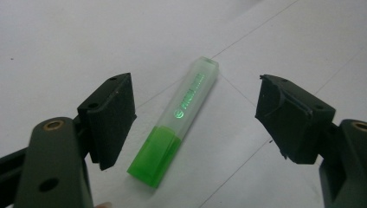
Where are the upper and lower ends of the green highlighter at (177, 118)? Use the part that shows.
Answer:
(211, 59) and (141, 181)
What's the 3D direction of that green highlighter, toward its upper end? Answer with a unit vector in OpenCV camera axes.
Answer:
x=0.46, y=-0.80, z=0.38
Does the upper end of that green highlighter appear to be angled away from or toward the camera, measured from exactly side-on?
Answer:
away
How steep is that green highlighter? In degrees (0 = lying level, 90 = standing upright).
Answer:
1 degree
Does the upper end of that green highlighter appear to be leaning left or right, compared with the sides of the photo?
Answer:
right
